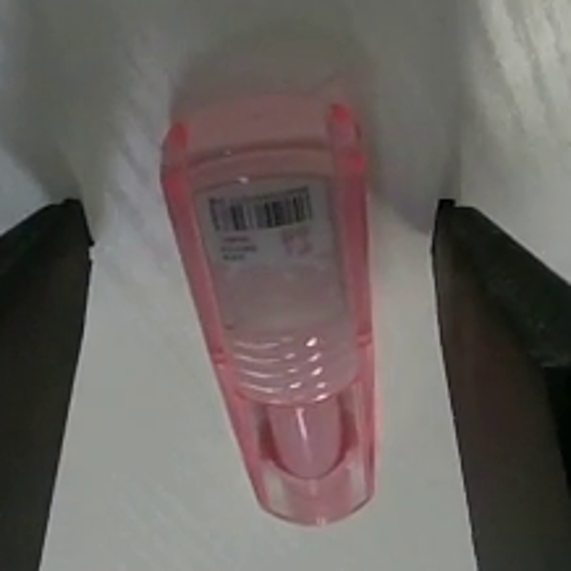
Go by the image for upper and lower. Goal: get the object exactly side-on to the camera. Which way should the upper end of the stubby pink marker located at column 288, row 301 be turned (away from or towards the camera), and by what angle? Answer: turn it away from the camera by 47 deg
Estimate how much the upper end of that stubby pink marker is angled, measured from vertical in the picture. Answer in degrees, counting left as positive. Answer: 8
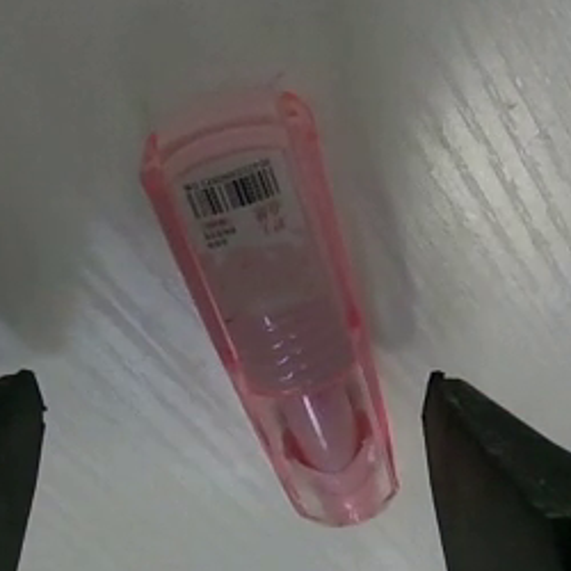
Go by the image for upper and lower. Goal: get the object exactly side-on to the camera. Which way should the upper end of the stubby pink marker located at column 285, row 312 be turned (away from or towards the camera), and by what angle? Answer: turn it away from the camera by 35 deg
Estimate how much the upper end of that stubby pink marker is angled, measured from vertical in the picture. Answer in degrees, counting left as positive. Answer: 20
